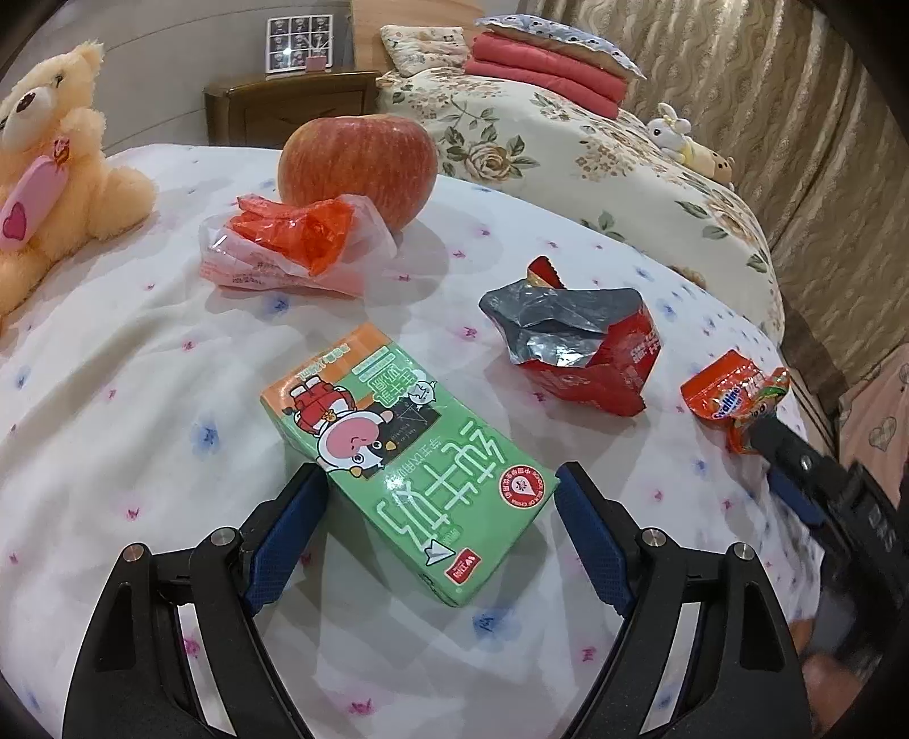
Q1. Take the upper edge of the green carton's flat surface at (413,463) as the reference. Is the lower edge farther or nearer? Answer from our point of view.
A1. nearer

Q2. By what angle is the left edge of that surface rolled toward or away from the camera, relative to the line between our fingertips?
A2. toward the camera by 8°

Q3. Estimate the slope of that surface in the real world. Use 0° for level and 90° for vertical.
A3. 1°

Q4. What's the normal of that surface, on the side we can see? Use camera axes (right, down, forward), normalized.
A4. (0.18, -0.58, -0.79)

